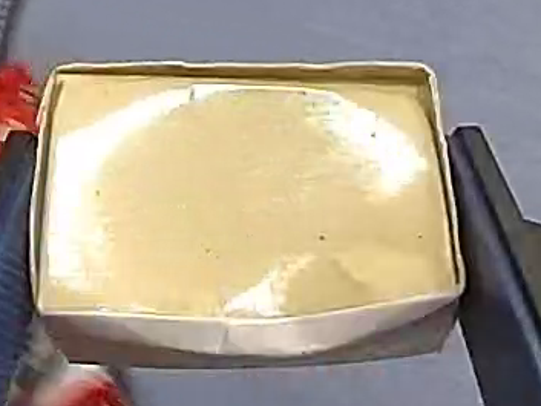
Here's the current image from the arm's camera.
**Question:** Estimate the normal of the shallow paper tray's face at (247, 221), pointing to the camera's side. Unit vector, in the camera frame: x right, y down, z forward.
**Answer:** (0.00, -0.48, -0.88)

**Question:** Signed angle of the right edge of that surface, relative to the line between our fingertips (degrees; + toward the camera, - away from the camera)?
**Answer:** 1

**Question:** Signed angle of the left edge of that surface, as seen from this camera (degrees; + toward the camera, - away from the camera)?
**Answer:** -1

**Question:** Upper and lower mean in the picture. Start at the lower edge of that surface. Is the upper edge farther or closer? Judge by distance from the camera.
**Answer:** Farther.

